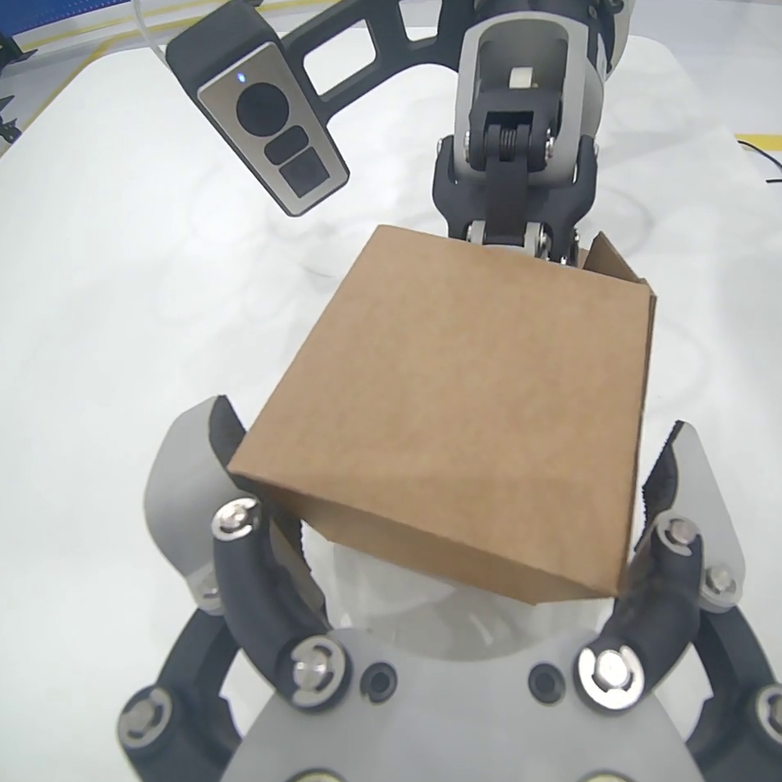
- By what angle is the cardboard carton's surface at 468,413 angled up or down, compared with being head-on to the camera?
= 29° up
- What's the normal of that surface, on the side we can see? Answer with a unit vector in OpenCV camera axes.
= (-0.14, -0.53, -0.84)
